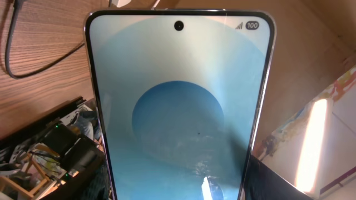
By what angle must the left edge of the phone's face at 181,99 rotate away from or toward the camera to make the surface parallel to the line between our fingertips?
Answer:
turn it away from the camera by 1 deg
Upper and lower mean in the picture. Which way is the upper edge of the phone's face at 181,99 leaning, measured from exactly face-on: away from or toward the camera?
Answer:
toward the camera
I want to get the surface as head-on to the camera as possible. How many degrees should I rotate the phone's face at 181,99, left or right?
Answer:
turn it left by 2 deg
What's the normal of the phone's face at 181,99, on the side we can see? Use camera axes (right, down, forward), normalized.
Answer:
x=0.01, y=0.33, z=-0.95
